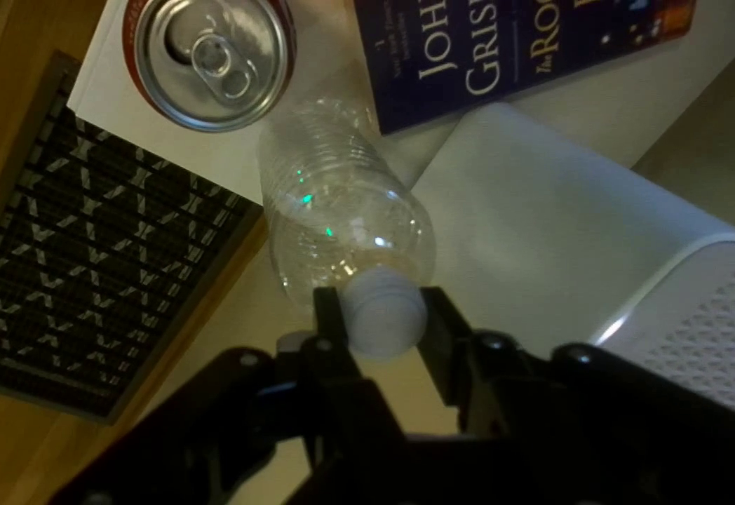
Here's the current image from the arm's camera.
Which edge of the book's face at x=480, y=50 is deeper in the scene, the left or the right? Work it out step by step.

Normal (right, down, forward): x=0.29, y=0.53, z=-0.80
Result: The right edge.

